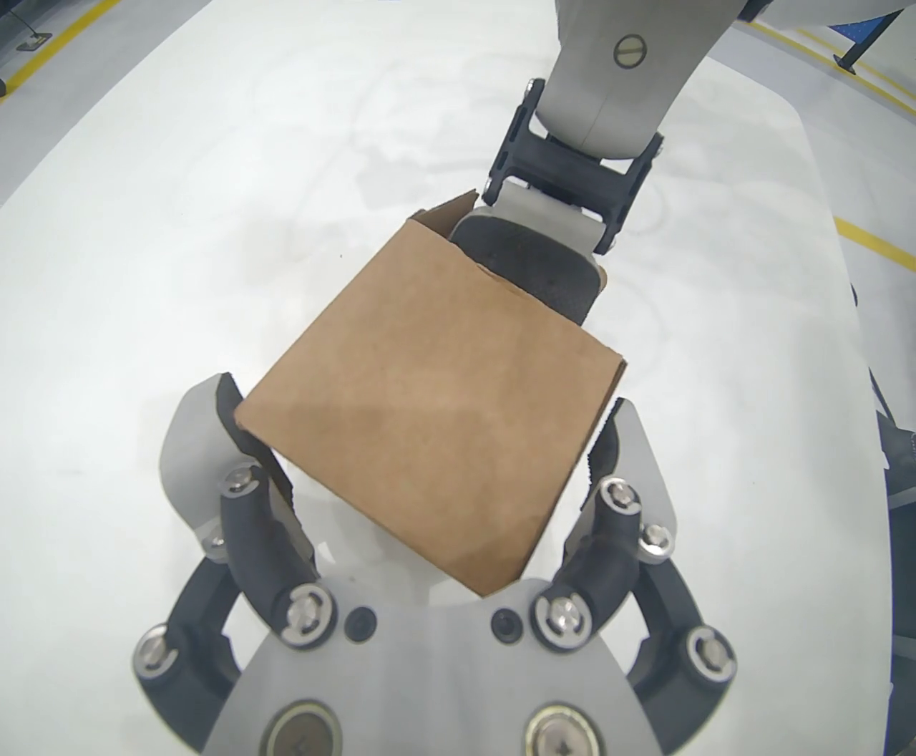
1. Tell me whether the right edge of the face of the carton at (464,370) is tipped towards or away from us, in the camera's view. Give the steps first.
Normal (right, down, forward): [0.24, -0.34, -0.91]
Result: away
